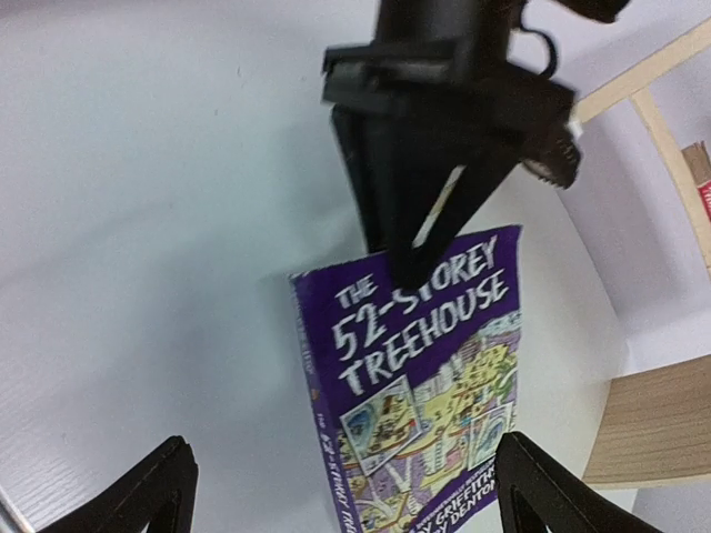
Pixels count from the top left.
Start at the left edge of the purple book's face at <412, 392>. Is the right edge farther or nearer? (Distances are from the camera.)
Farther.
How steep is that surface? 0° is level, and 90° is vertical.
22°.
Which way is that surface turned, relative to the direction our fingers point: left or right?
Right.
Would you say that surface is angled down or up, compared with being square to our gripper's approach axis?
Up.
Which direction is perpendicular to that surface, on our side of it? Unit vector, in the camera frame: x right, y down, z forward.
[0.53, 0.06, -0.85]
